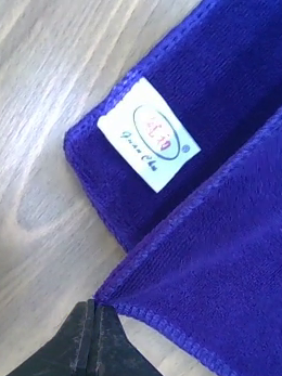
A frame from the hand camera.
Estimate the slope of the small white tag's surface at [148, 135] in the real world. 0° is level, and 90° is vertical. 2 degrees
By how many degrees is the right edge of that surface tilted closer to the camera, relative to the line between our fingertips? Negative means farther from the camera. 0
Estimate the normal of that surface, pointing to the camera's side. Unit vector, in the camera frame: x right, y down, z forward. x=0.06, y=0.20, z=-0.98
